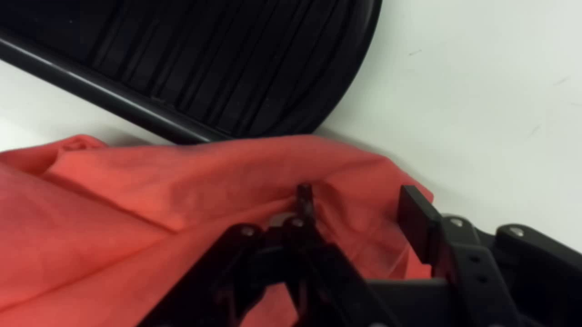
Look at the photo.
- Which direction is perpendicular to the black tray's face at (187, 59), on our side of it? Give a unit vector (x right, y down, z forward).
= [0.05, -0.06, -1.00]
